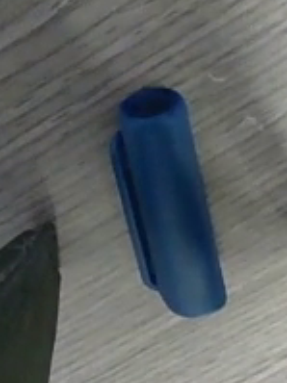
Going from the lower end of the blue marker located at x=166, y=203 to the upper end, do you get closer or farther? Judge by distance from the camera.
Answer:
closer
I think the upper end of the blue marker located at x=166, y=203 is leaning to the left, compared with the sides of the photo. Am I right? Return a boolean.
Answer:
true
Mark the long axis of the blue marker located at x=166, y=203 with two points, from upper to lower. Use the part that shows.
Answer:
x=144, y=89 and x=190, y=318
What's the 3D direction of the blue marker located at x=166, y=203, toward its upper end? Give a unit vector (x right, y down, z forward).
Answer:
x=-0.18, y=-0.84, z=-0.52
